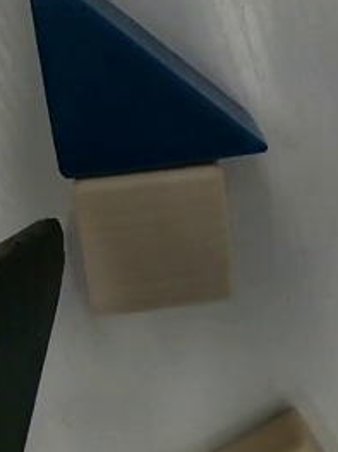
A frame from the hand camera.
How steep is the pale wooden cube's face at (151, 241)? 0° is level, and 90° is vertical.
2 deg
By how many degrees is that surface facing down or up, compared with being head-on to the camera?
28 deg down
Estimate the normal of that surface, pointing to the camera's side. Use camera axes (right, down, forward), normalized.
(-0.01, 0.45, -0.89)
